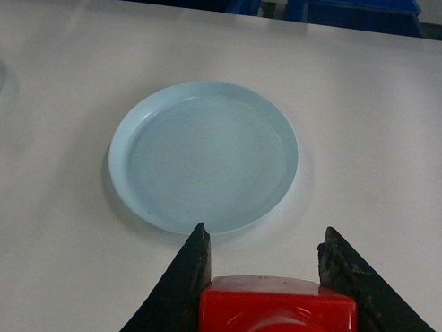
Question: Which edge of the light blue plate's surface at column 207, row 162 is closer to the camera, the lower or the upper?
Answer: the lower edge

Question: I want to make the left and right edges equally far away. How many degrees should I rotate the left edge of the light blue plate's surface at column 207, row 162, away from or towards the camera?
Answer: turn it 2° towards the camera

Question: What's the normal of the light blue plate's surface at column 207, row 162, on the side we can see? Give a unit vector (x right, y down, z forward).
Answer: [0.01, -0.54, -0.84]

